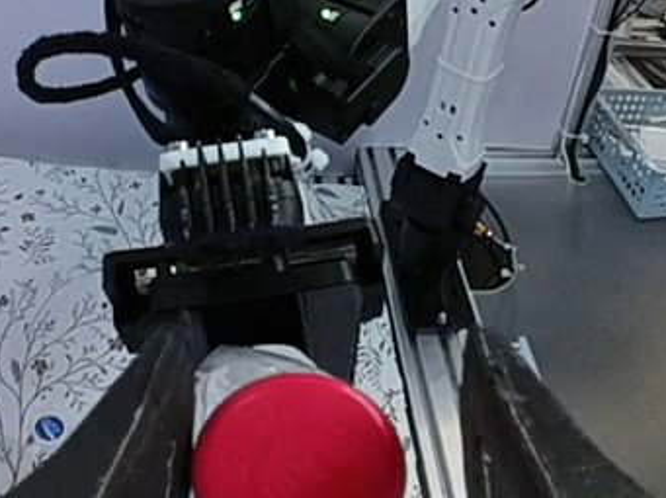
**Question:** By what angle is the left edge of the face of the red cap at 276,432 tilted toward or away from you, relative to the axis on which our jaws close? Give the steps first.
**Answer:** Normal (right, down, forward): (0.12, -0.26, -0.96)
Line between the fingertips: (1.00, 0.00, 0.00)
Result: toward me by 7°

